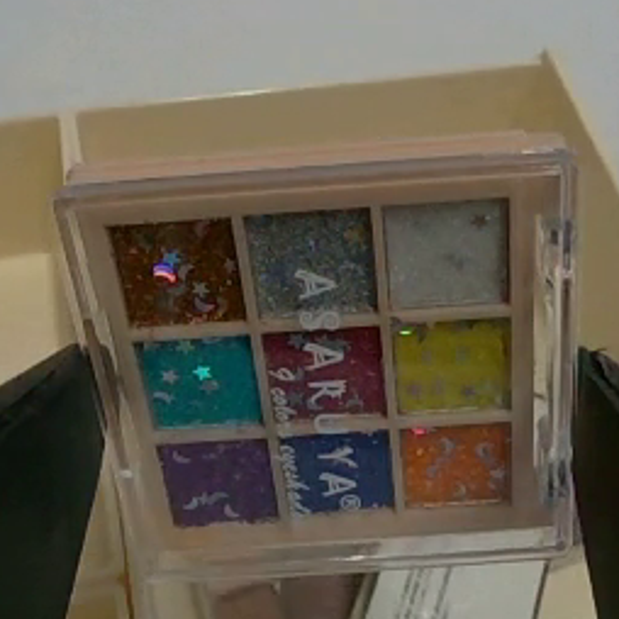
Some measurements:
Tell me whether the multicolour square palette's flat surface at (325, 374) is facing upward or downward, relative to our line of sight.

down

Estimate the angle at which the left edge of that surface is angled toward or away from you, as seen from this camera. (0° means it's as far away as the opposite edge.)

away by 1°

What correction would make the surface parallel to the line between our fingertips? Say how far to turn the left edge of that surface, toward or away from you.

turn it away from me by 2°

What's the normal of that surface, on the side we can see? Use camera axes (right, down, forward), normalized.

[-0.03, 0.48, -0.88]

